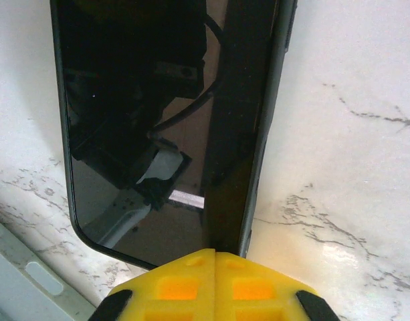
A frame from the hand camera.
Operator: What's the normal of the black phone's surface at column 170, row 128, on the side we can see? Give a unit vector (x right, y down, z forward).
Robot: x=-0.34, y=0.29, z=-0.90
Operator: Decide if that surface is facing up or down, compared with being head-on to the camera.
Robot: Down.
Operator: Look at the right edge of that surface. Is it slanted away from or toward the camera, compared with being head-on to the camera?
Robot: Toward the camera.
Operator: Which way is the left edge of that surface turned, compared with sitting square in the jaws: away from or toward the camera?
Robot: Away from the camera.
